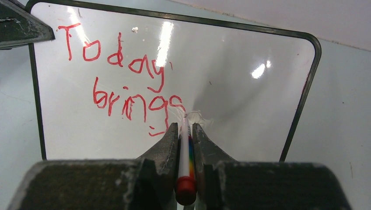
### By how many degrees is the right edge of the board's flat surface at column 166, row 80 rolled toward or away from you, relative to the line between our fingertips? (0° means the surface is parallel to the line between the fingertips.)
5° toward

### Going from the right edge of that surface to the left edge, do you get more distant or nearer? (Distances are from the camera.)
More distant

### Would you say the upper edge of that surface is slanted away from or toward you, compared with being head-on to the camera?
Toward

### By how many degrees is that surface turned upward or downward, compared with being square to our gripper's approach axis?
35° up

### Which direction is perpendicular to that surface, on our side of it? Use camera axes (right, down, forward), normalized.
x=-0.10, y=0.27, z=-0.96

